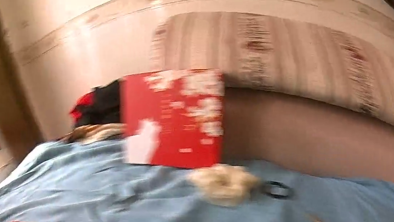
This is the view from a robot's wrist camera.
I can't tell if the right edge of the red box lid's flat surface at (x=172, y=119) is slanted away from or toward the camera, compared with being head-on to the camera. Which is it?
Toward the camera

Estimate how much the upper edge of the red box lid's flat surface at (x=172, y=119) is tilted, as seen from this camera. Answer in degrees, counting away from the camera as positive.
2

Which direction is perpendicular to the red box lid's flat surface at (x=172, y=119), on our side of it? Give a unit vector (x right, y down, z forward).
(-0.25, -0.07, -0.97)

